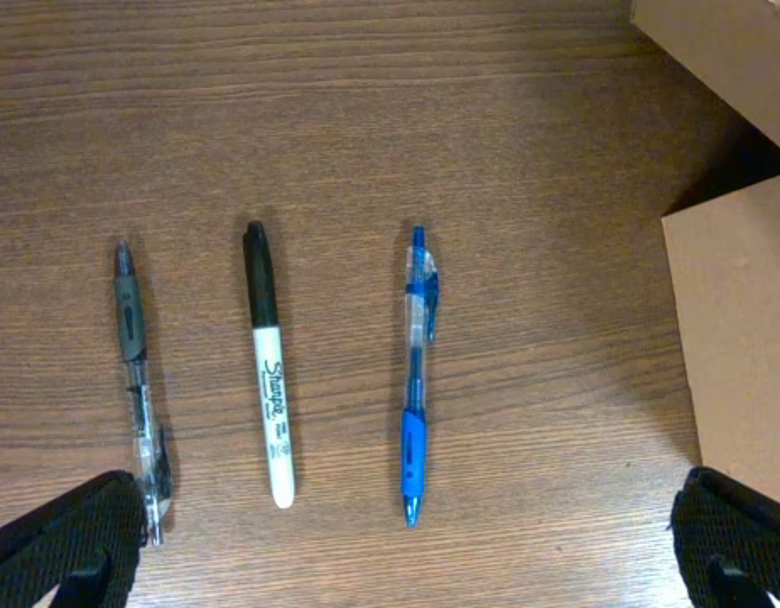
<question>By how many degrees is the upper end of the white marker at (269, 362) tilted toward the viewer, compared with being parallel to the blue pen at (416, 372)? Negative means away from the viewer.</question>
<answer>0</answer>
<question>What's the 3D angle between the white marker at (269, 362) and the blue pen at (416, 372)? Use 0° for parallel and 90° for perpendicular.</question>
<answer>9°.</answer>
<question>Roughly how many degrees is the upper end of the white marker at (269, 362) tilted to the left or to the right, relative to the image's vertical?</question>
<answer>6° left.</answer>
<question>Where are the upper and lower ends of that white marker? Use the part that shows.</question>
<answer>(254, 221) and (285, 507)</answer>
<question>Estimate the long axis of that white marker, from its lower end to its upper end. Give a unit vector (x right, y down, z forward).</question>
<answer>(-0.11, -0.99, 0.03)</answer>
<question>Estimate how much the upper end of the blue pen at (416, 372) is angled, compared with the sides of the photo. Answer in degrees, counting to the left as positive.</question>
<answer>-3</answer>
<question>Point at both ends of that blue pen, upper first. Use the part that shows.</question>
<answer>(423, 227) and (409, 526)</answer>
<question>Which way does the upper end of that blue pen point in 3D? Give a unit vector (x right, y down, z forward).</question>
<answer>(0.05, -1.00, 0.07)</answer>
